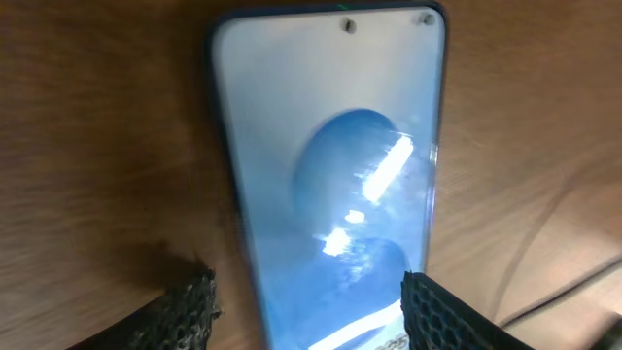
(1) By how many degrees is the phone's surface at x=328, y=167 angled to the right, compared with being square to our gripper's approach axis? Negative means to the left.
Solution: 29
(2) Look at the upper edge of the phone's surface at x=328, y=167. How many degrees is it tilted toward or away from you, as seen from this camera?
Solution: 21 deg toward
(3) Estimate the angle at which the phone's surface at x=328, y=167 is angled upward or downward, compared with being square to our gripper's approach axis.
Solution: 4 deg up
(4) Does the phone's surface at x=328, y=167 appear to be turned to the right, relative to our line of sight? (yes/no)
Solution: yes
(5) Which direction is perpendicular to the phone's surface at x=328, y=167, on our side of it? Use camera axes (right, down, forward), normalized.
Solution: x=0.48, y=0.33, z=-0.81
